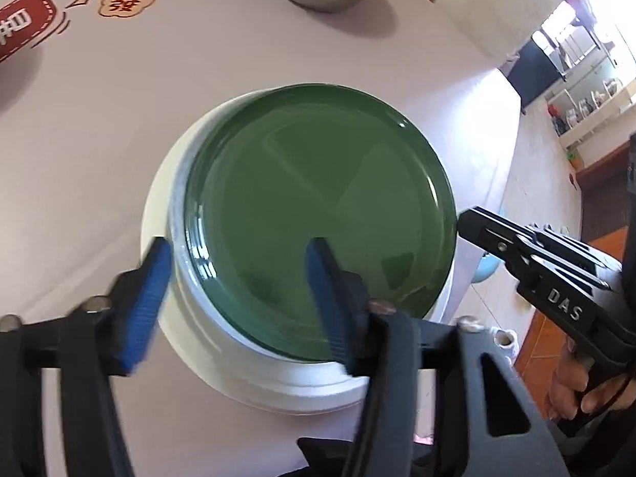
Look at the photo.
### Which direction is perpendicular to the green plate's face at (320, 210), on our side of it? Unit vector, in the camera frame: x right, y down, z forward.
(0.24, -0.13, -0.96)

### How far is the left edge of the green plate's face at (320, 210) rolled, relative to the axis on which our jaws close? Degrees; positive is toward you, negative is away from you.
-1

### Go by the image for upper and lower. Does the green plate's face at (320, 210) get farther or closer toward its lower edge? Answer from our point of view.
Closer.

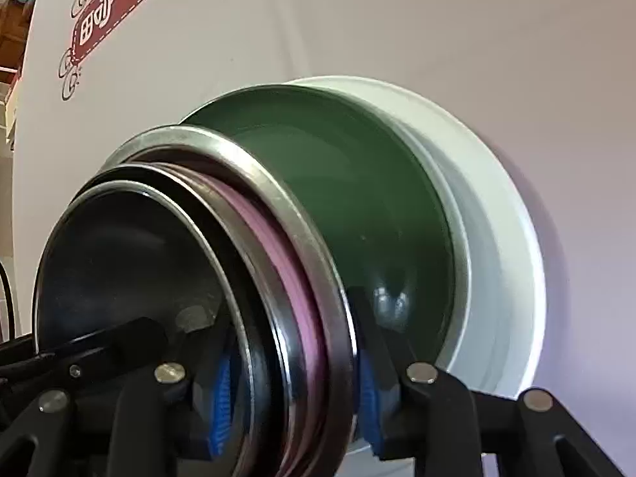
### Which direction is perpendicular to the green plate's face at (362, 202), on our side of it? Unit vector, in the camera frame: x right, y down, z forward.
(-0.37, -0.07, -0.93)

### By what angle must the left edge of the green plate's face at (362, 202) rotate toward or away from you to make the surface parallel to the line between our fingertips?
Turn it toward me by 26°.

